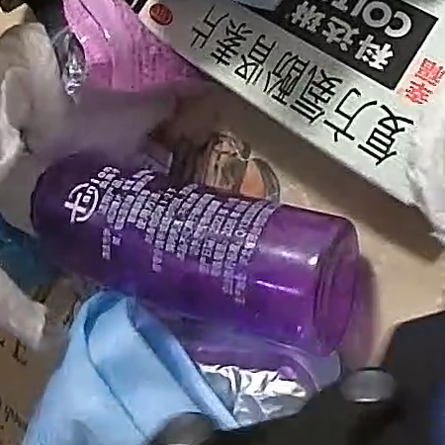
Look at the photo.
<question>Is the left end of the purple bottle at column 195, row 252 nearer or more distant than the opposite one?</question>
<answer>More distant</answer>
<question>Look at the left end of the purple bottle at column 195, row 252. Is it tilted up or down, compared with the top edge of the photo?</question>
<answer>Up</answer>
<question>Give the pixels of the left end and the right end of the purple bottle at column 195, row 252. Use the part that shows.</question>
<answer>column 33, row 192 and column 364, row 300</answer>
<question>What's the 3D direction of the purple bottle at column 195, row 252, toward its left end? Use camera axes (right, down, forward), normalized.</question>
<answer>x=-0.87, y=-0.22, z=0.45</answer>
